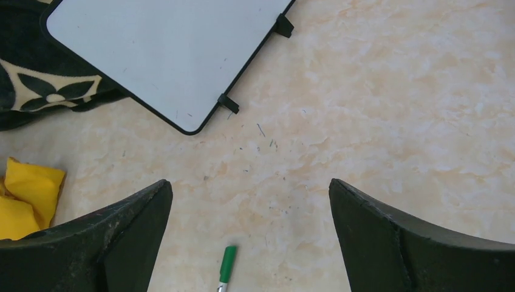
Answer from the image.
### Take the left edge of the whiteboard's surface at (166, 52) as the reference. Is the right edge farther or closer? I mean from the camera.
farther

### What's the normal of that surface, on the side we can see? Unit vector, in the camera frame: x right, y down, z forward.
(0.51, 0.21, -0.83)

